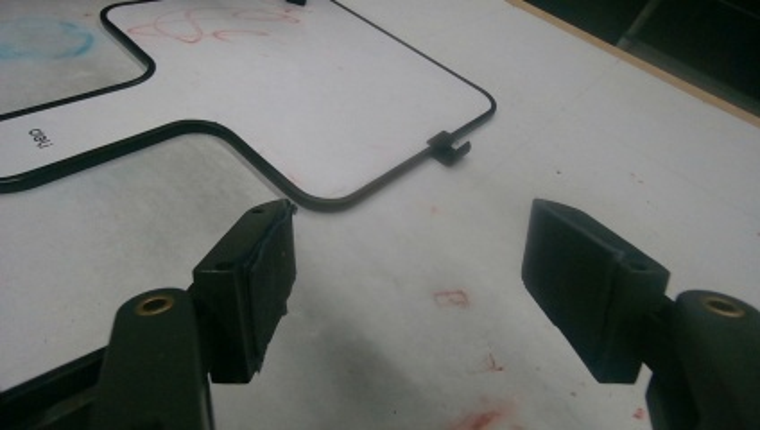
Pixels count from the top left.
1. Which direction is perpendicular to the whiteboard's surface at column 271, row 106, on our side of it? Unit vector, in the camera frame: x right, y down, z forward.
[0.21, -0.65, -0.73]
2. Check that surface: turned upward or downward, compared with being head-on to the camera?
Up
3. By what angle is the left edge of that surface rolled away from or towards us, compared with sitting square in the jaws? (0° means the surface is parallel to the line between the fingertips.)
Towards by 12°
